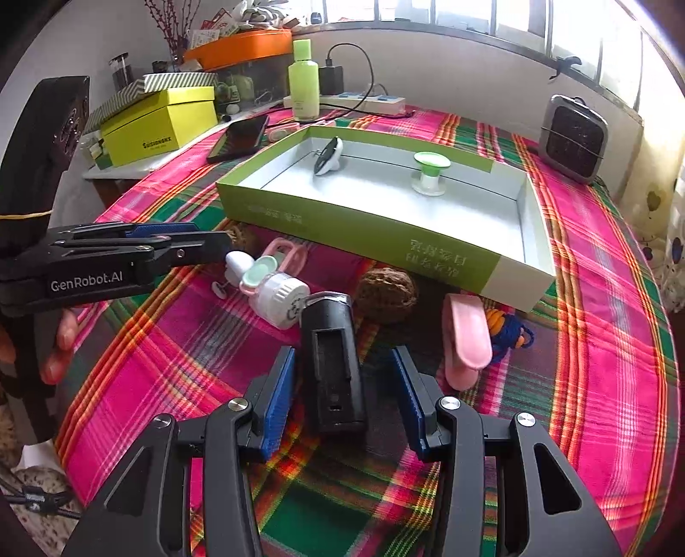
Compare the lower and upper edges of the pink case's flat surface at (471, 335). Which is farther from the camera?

Upper.

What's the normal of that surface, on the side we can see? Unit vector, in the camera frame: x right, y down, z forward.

[-0.06, -0.73, -0.68]

